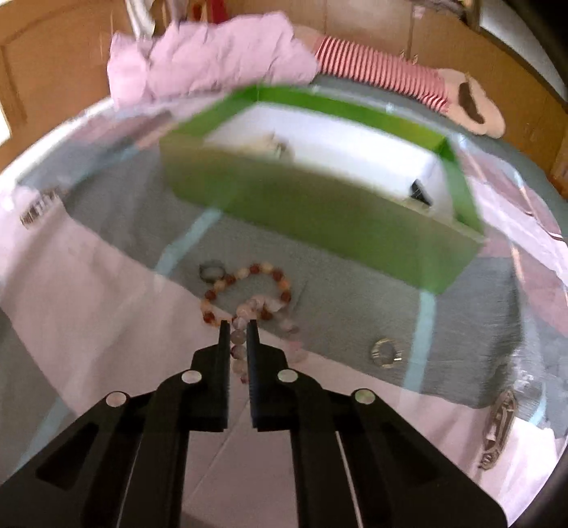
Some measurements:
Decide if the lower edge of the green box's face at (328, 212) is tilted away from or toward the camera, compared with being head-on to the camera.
Away.
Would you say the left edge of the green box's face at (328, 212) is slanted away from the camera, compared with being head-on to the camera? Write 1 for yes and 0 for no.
1
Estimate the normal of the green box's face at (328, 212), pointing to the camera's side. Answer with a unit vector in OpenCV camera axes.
[-0.39, 0.74, -0.55]
